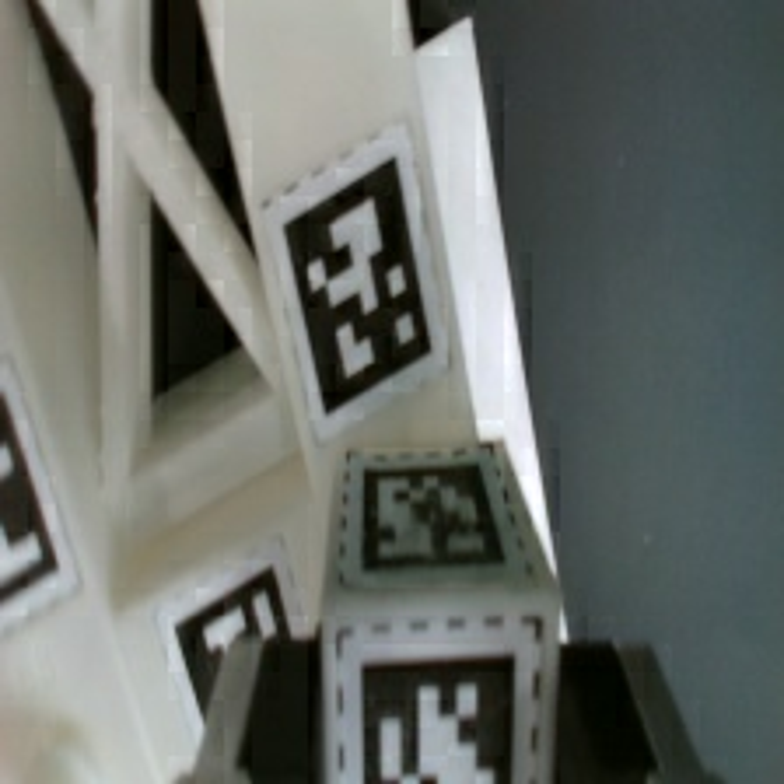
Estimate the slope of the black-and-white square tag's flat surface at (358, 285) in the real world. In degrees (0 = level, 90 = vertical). 1°
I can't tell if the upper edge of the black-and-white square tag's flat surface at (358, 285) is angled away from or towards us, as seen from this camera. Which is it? towards us
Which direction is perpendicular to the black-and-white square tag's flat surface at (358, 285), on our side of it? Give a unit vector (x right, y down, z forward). x=0.03, y=0.30, z=-0.95
